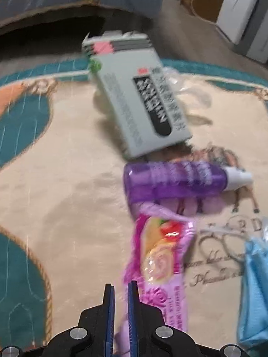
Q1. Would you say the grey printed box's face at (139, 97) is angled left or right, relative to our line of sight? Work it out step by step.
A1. Normal (right, down, forward): (0.38, -0.01, -0.93)
Result: right

